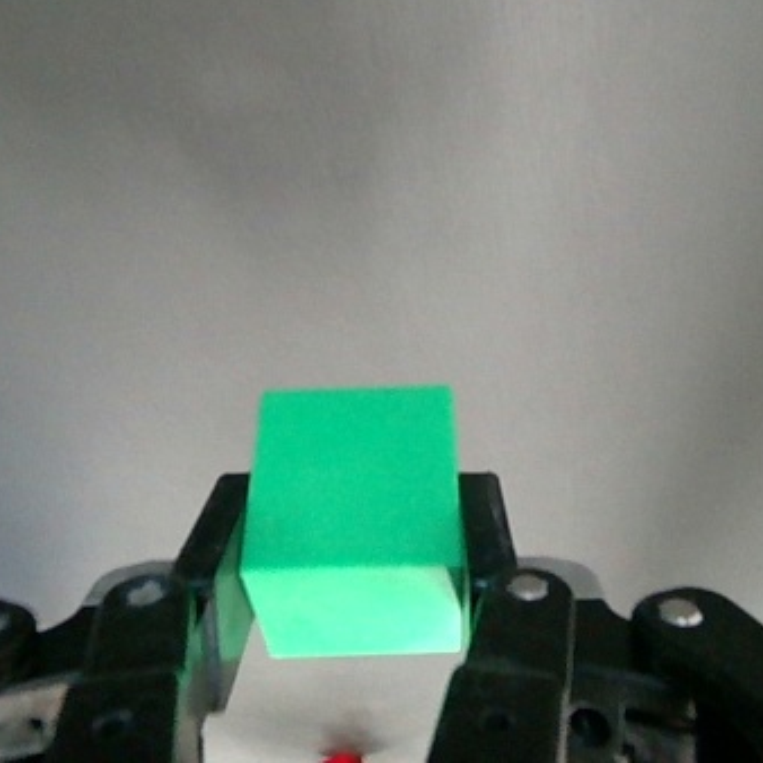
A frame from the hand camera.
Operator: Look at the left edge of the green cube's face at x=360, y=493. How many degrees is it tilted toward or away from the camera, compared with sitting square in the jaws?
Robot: 2° toward
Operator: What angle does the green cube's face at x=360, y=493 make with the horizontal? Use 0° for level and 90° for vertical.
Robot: 84°
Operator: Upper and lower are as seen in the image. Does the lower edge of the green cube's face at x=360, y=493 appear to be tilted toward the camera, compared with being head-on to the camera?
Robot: yes
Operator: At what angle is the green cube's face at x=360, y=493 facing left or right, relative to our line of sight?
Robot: 3° left
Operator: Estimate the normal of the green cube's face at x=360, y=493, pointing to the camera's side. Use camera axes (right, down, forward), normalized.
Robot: [-0.02, -0.63, -0.78]
